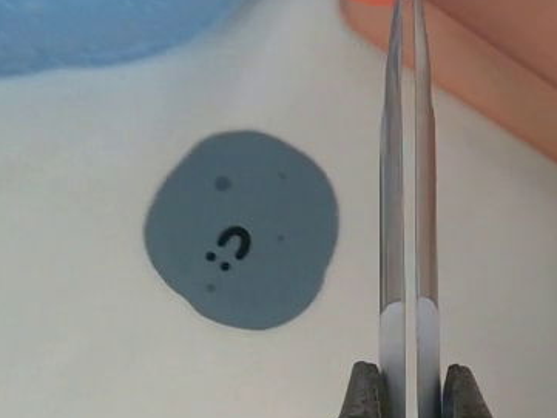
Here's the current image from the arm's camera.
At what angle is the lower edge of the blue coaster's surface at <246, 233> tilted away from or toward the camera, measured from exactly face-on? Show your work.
Normal (right, down, forward): x=-0.09, y=-0.30, z=-0.95
Result: Toward the camera by 15 degrees
